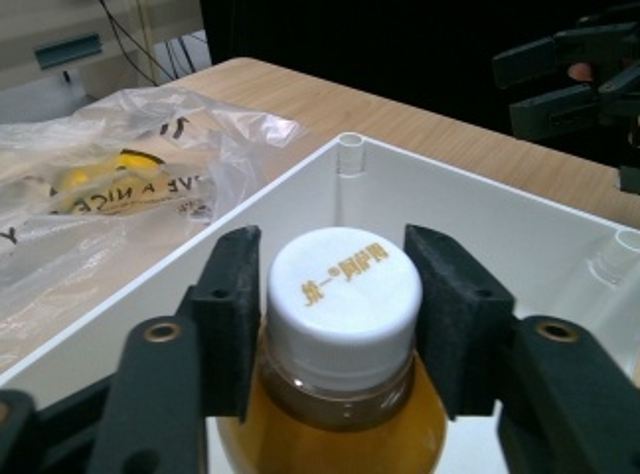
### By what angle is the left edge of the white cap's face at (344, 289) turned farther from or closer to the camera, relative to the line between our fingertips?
Closer to the camera by 1 degree.

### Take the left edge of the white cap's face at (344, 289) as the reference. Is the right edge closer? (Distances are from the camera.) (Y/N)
N

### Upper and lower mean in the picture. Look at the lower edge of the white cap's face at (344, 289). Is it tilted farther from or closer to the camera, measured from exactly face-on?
Closer to the camera.

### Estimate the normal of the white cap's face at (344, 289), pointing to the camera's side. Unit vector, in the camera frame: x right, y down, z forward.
[0.07, -0.75, -0.66]

